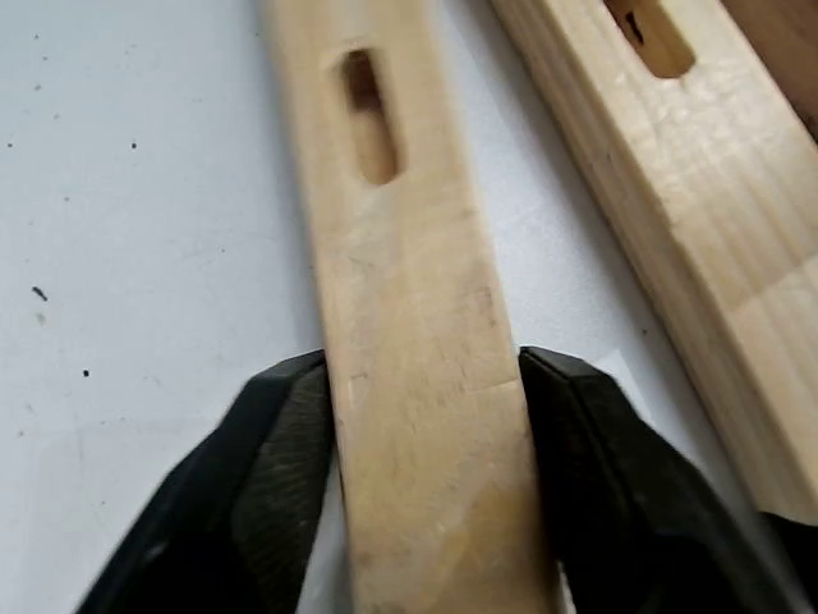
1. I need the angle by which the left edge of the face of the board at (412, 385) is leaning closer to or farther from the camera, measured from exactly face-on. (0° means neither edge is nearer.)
5 deg farther from the camera
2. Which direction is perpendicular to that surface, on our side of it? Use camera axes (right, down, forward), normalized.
x=-0.10, y=-0.26, z=-0.96
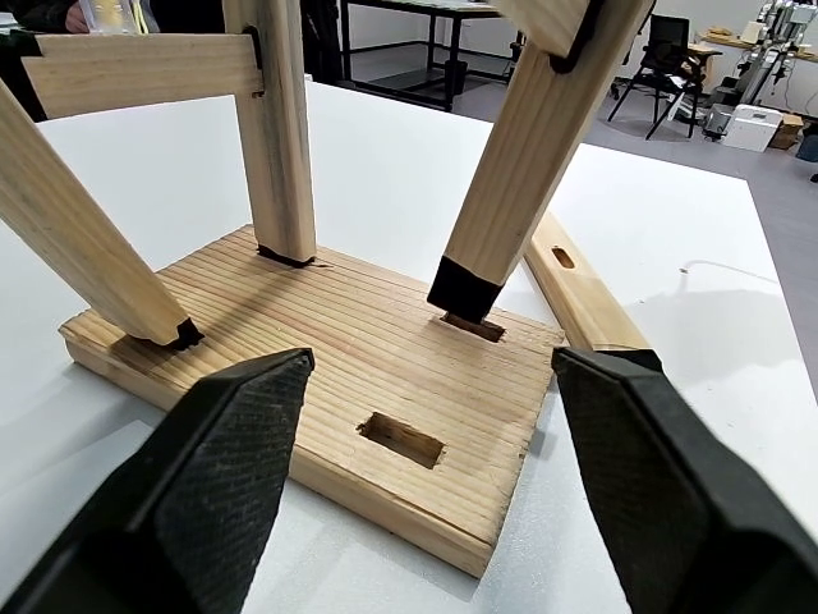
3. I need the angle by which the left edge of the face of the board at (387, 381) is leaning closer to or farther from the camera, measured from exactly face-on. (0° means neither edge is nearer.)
3 deg closer to the camera
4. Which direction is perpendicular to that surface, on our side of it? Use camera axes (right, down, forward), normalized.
x=0.09, y=-0.76, z=-0.64
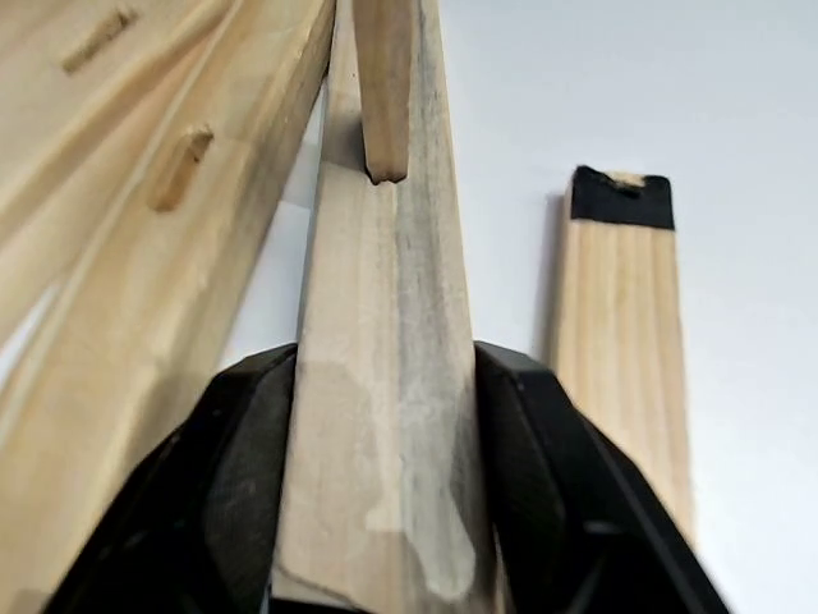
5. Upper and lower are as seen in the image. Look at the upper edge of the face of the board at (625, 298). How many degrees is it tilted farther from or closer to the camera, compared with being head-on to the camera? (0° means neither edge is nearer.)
34 deg farther from the camera
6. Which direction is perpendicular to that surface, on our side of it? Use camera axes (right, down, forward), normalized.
x=-0.03, y=-0.50, z=-0.87
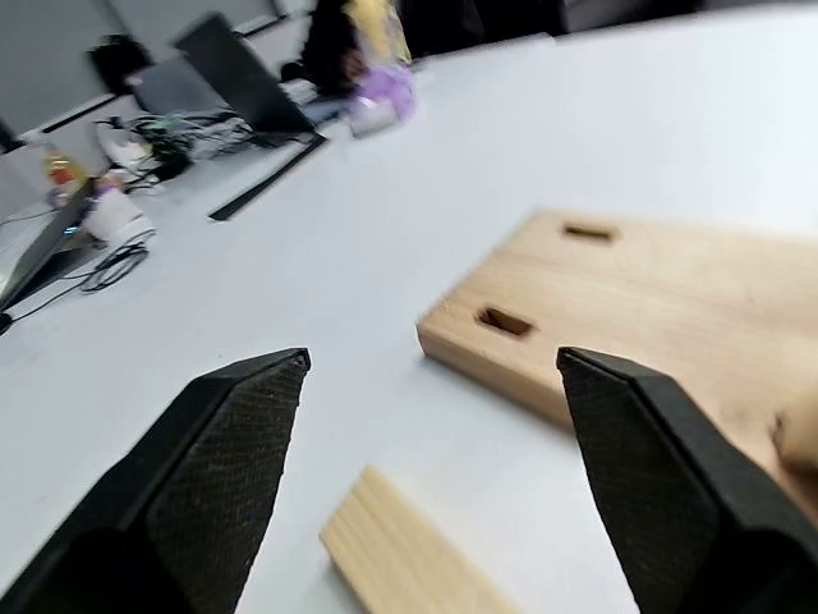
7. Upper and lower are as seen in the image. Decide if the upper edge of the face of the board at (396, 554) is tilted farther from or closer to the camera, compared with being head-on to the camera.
Farther from the camera
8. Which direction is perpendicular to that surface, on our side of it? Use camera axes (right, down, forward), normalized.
x=-0.35, y=-0.71, z=-0.61
